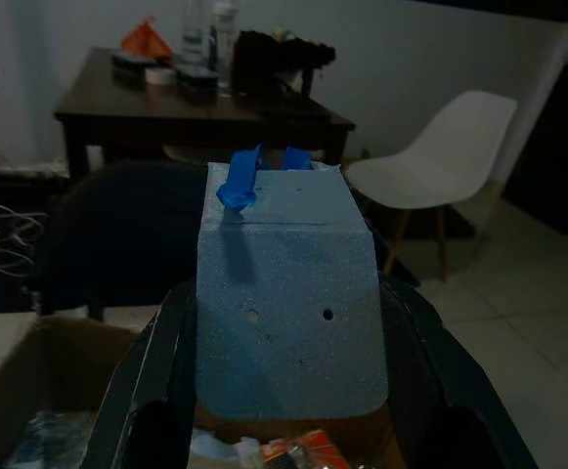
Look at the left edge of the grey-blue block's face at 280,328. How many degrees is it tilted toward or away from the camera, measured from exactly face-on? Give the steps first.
Normal (right, down, forward): [0.14, -0.09, -0.99]
Result: 7 deg toward
